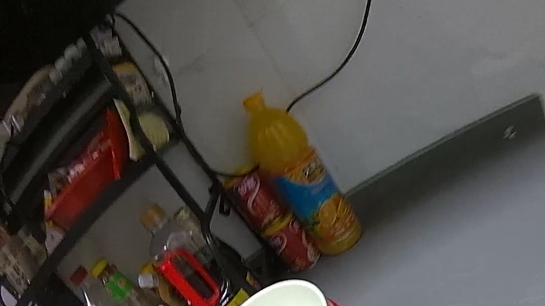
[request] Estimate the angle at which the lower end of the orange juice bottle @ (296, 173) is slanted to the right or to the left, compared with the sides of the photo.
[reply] 33 degrees right
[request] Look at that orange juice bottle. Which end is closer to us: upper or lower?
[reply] upper
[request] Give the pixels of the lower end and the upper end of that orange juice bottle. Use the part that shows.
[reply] (347, 251) and (248, 96)
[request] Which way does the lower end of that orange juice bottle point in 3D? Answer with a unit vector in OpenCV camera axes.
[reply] x=0.55, y=0.83, z=0.11
